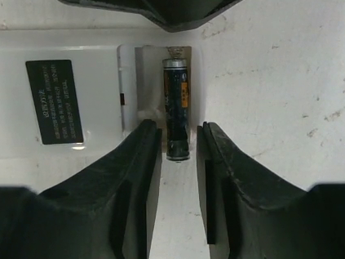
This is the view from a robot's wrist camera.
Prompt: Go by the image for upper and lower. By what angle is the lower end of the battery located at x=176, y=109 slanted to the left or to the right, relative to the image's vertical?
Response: Right by 2°.

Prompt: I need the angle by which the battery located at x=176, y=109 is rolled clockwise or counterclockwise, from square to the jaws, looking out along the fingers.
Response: CCW by 2°.

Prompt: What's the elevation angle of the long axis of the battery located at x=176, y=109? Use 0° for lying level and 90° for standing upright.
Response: 14°.

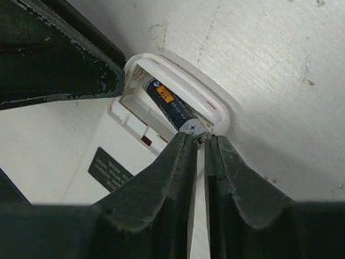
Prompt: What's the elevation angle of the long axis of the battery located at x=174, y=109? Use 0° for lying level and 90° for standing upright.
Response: 11°.

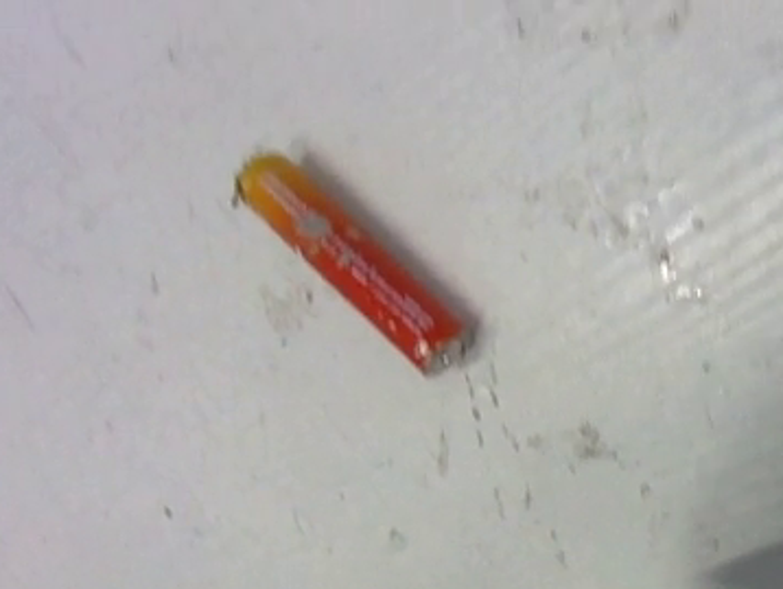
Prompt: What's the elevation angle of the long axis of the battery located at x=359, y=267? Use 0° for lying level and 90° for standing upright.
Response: 2°.

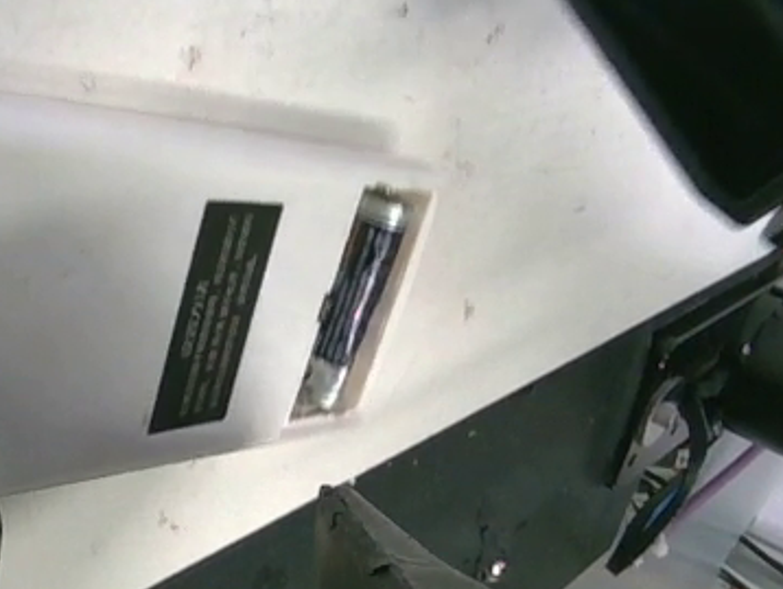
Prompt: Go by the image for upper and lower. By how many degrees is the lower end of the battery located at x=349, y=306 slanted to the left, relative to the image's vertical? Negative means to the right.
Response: 20

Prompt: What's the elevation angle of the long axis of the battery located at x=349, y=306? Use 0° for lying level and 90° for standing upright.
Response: 2°.

